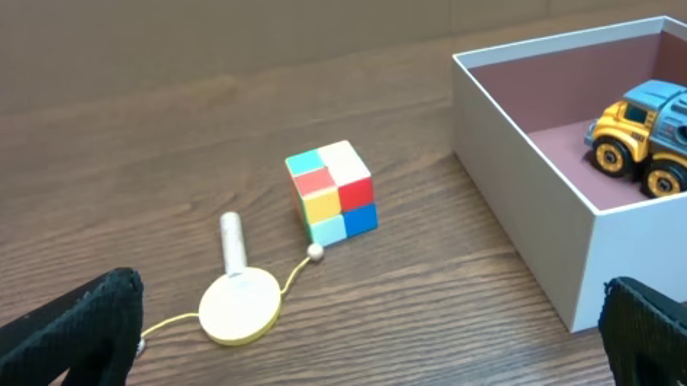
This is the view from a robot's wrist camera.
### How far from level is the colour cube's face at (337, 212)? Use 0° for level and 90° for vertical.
89 degrees

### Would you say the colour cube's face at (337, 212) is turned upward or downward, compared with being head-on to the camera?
downward

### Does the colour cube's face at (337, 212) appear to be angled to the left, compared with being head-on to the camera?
no

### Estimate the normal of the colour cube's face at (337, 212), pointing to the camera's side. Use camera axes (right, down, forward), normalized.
[0.33, 0.59, -0.74]

